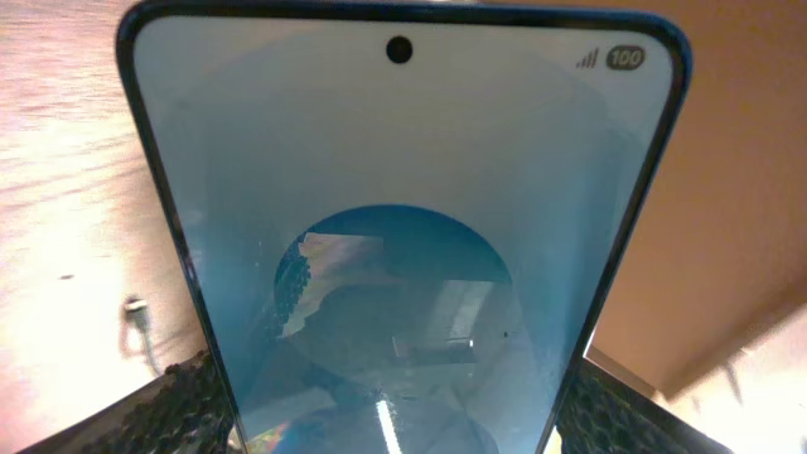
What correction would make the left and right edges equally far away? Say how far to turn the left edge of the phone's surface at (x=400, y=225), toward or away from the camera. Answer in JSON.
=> {"turn": "toward", "degrees": 4}
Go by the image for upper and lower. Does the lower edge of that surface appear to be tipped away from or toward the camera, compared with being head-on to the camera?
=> Away
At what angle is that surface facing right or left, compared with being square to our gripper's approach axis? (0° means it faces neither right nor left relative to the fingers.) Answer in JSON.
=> {"direction": "left", "degrees": 3}
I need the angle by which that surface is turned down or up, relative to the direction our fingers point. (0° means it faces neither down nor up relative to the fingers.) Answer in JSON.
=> {"direction": "down", "degrees": 3}
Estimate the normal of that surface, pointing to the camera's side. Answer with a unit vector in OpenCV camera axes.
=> (-0.06, 0.48, -0.87)
